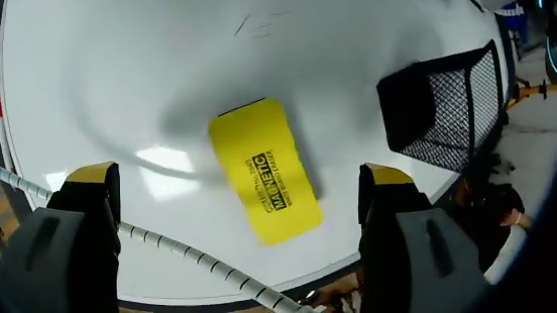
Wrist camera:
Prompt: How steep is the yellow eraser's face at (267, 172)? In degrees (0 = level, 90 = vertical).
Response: 2°.

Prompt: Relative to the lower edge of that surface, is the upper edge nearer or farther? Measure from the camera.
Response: Nearer.

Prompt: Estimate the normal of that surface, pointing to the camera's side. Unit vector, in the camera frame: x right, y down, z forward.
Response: (0.16, 0.28, -0.95)

